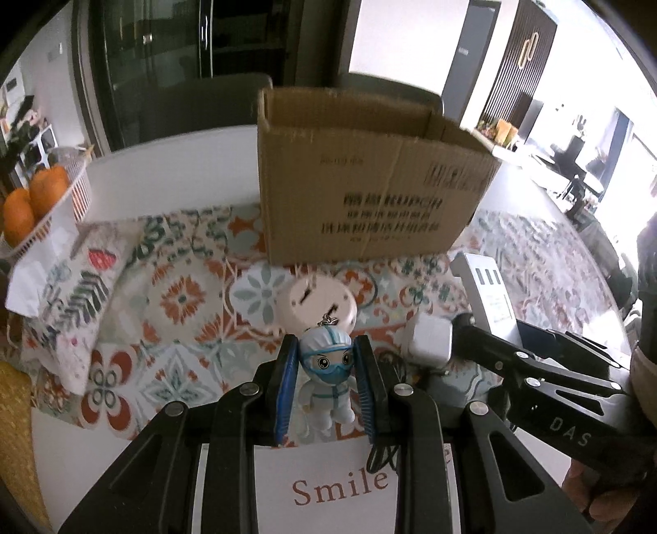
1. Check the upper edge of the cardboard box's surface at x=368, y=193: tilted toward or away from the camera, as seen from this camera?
Toward.
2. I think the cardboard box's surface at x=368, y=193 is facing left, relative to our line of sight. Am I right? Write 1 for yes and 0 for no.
0
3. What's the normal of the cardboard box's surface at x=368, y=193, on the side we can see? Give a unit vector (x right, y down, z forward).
[0.19, 0.80, -0.57]
